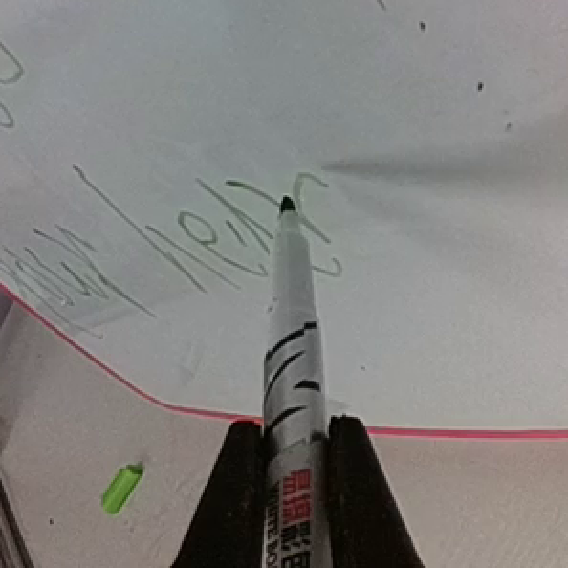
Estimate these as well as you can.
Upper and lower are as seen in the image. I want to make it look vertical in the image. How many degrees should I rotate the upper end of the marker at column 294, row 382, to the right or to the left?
0 degrees
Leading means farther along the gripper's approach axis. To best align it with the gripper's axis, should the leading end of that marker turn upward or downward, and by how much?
turn it 5 degrees up
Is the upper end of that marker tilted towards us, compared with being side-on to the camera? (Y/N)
N
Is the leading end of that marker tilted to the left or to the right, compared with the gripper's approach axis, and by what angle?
1 degree left
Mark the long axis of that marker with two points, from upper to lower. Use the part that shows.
column 293, row 197 and column 295, row 567
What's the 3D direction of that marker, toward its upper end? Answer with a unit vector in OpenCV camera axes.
x=0.01, y=-0.60, z=0.80
